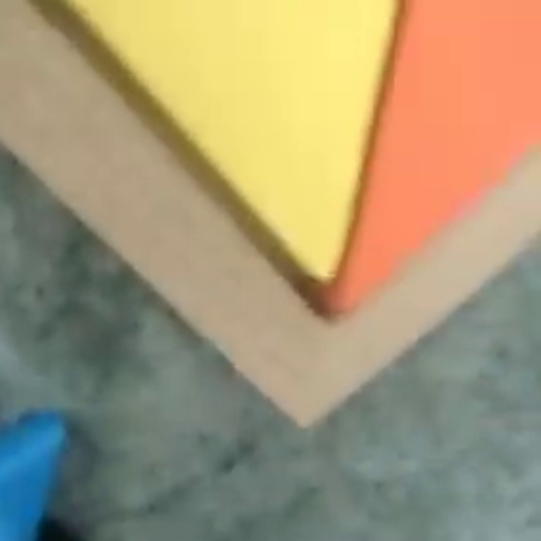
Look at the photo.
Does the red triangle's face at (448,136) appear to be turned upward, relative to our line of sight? no
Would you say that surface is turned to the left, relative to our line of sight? no
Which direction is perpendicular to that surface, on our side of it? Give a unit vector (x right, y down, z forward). [0.45, 0.40, -0.80]
